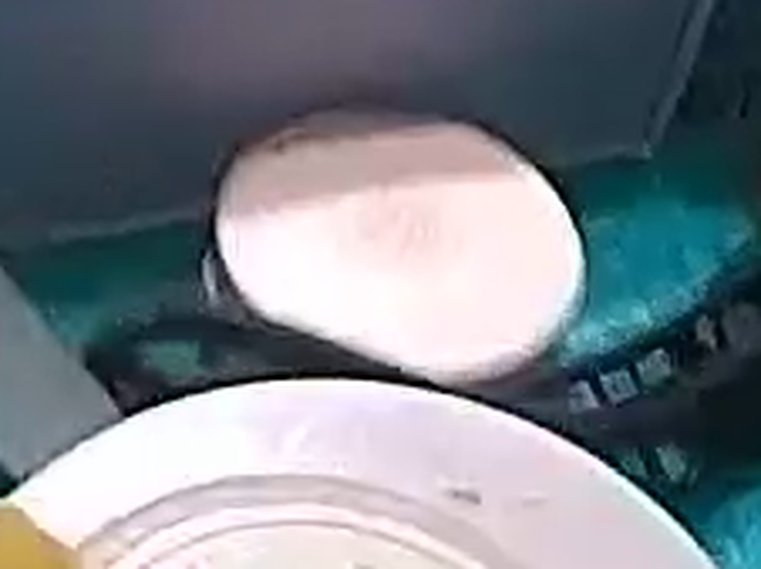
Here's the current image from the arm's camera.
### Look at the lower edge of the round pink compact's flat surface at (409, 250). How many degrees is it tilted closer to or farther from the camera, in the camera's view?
Closer by 42 degrees

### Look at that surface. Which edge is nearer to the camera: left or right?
Left

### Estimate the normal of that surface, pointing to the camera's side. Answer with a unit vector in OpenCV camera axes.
x=0.16, y=-0.65, z=-0.74

